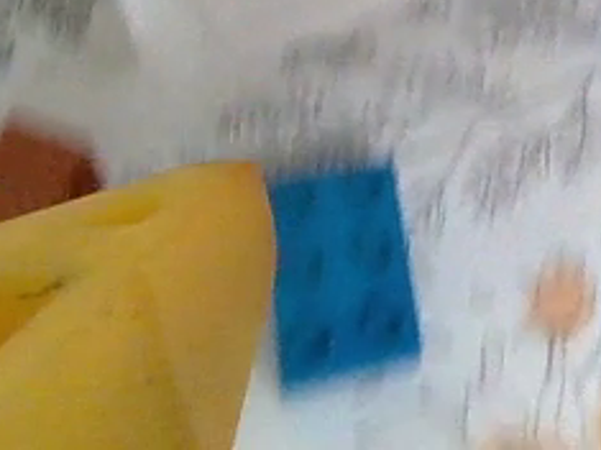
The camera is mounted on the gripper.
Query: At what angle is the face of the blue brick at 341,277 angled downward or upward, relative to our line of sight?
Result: upward by 11°
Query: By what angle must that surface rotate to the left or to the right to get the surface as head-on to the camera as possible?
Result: turn it to the left by 4°
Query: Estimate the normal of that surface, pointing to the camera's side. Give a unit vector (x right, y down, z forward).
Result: x=0.03, y=-0.24, z=-0.97
